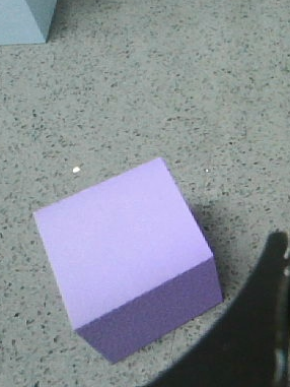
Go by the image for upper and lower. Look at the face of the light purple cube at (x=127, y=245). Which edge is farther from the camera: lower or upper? Upper.
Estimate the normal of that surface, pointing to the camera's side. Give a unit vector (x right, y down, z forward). [-0.19, -0.48, -0.86]
